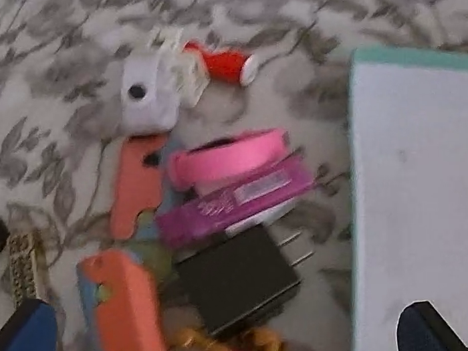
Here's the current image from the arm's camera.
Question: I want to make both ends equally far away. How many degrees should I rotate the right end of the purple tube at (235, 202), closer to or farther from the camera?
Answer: turn it 3° closer to the camera

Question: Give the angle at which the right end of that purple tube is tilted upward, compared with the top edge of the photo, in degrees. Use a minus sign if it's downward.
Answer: 25

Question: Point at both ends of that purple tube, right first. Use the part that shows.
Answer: (309, 168) and (160, 236)

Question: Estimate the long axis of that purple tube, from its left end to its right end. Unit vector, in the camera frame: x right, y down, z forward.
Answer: [0.91, -0.41, 0.07]

